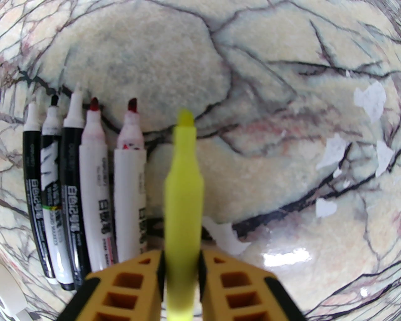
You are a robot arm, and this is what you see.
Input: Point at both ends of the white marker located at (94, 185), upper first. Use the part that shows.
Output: (96, 97) and (103, 271)
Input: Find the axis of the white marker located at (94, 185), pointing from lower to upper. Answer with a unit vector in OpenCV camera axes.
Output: [-0.01, -1.00, 0.01]
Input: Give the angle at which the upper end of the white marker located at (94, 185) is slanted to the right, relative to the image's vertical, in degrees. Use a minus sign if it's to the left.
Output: -2
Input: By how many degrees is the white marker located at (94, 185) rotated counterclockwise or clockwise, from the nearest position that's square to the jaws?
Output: 1° CCW
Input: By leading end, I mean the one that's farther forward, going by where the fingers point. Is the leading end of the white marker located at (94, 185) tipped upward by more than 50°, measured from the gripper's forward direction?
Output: Yes
